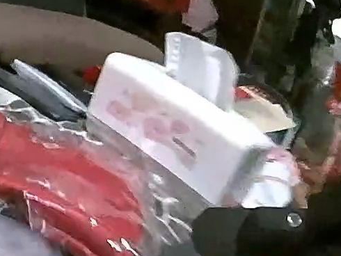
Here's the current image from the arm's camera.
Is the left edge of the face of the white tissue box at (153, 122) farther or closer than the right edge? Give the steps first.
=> Normal (right, down, forward): [-0.39, -0.04, -0.92]
Result: Farther
